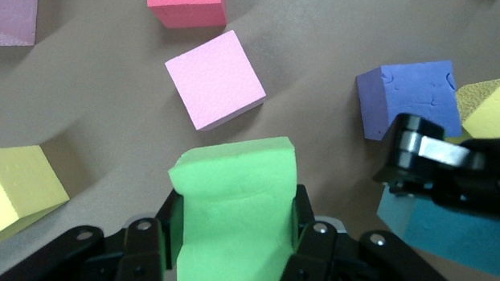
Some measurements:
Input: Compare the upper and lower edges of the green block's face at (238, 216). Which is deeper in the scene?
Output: Lower.
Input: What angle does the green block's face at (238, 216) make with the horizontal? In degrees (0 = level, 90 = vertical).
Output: 6°.
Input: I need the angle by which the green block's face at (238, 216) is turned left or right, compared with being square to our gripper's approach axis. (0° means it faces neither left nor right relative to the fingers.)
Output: 3° right.
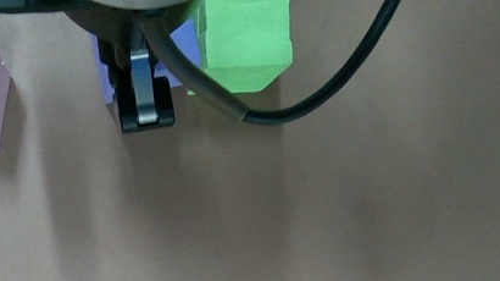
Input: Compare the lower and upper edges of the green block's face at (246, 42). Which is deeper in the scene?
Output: Upper.
